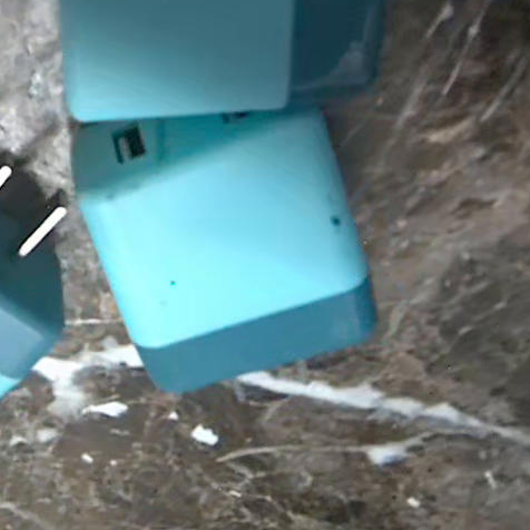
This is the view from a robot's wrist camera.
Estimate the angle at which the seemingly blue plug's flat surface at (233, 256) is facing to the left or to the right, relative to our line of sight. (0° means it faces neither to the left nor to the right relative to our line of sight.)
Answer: To the right by 16 deg
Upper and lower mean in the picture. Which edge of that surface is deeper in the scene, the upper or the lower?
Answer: The lower edge
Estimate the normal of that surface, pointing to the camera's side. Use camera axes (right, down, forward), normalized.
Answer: [0.25, 0.58, -0.77]
